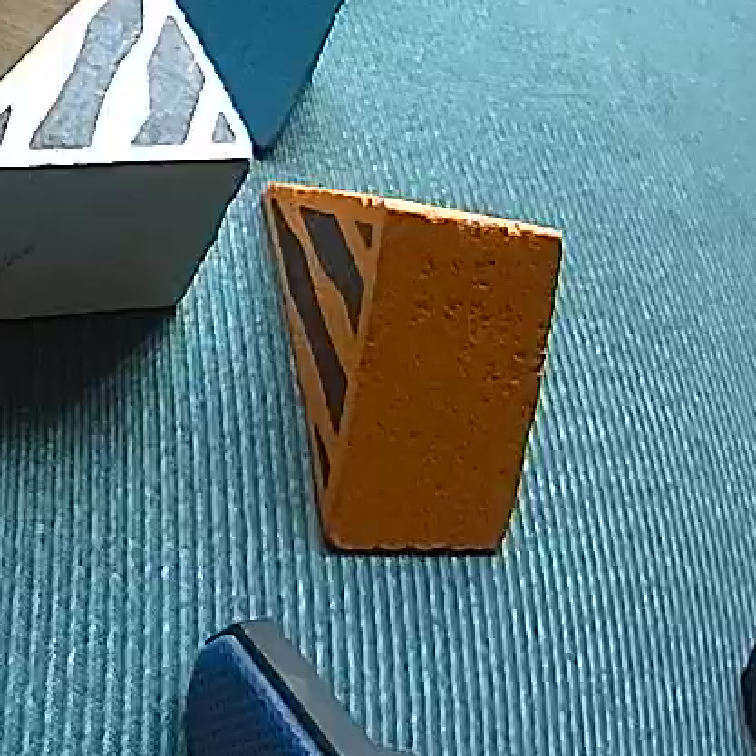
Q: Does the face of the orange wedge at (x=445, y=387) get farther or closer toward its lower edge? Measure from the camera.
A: farther
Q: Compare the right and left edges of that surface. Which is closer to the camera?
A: left
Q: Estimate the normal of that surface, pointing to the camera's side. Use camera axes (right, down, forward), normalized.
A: [0.48, 0.21, -0.85]
